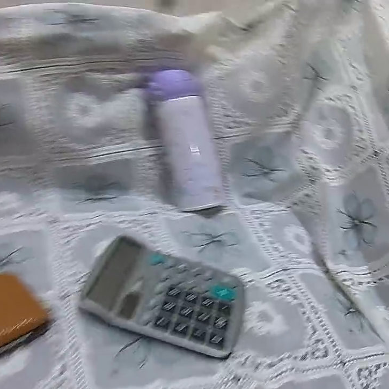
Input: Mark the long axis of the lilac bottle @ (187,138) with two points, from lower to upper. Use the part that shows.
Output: (206,208) and (166,69)
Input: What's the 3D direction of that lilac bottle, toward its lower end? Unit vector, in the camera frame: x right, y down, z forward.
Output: (0.23, 0.97, 0.09)
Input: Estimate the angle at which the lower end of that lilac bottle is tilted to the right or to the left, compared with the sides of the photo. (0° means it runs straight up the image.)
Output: 16° right
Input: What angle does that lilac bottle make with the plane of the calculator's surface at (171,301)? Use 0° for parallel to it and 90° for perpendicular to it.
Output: 55°
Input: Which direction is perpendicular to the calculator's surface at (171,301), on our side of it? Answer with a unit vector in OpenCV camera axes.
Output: (0.21, -0.85, -0.48)
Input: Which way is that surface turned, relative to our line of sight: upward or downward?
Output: up
